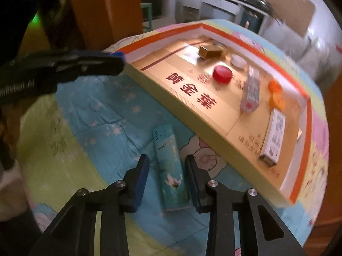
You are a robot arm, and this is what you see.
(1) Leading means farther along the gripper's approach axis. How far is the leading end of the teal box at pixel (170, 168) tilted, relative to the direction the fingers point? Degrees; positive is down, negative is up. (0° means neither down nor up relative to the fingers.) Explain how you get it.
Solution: Ends: upper (162, 125); lower (178, 210)
Axis, lower to upper (right, down, forward): [-0.18, -0.85, 0.50]
Fingers: [-0.02, -0.28, 0.96]
Result: -43
